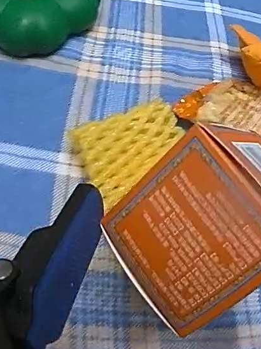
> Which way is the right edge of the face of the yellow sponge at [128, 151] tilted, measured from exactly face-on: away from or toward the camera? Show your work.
Normal (right, down, forward): [0.29, -0.33, -0.90]
Result: Away
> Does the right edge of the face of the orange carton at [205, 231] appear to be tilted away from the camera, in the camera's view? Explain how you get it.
Normal (right, down, forward): [-0.54, 0.01, -0.84]
Result: No
